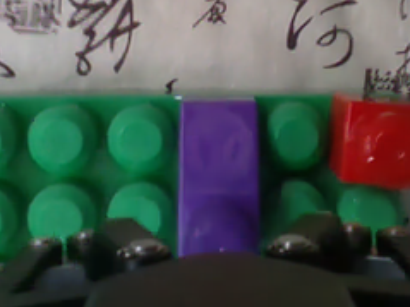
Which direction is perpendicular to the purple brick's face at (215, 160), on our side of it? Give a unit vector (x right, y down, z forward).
(-0.01, -0.20, -0.98)
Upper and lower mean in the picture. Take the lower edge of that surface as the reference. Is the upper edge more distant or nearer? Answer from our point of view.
more distant
